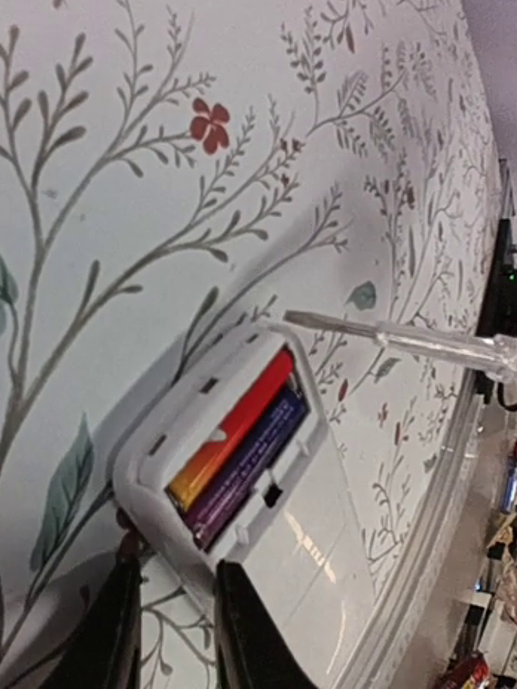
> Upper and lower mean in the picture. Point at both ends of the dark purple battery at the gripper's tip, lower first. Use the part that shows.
column 191, row 542 and column 298, row 393
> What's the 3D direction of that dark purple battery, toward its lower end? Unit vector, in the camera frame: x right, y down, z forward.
[-0.50, 0.62, -0.60]
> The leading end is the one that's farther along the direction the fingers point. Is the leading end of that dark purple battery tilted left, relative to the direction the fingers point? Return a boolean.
False
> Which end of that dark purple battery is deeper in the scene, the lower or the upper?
Upper.
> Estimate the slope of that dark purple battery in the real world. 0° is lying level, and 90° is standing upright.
1°.
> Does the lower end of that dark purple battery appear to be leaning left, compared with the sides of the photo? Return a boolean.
True
